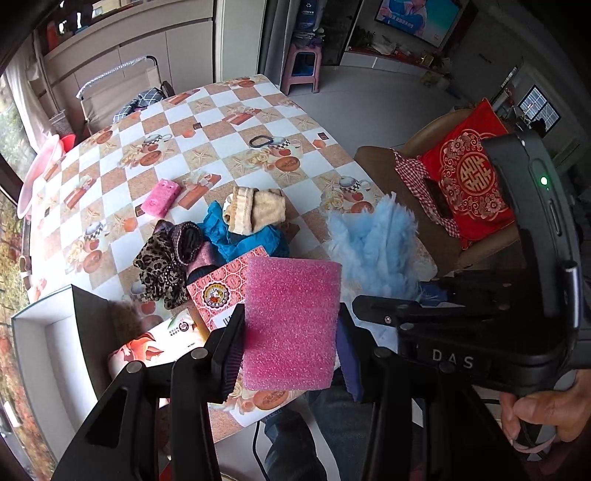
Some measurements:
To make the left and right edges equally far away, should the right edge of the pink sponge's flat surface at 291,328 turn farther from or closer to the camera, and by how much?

turn it 8 degrees closer to the camera

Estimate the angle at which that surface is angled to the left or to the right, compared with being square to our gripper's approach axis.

7 degrees right

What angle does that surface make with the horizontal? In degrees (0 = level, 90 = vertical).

15 degrees

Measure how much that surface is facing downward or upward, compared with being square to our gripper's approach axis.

21 degrees up

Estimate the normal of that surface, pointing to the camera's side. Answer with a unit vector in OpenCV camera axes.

x=0.15, y=-0.16, z=-0.98

